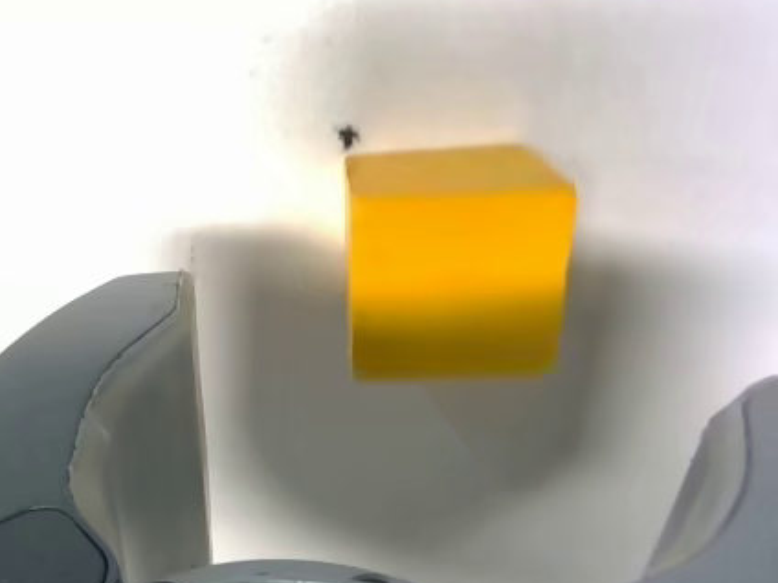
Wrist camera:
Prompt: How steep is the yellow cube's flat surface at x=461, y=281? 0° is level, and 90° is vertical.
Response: 3 degrees

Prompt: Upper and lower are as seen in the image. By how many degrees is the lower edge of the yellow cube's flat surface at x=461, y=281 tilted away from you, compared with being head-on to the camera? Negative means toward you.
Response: 21

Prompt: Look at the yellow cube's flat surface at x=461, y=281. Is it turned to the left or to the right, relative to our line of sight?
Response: Right

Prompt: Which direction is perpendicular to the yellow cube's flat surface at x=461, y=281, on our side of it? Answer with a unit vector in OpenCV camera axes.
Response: (0.10, 0.36, -0.93)

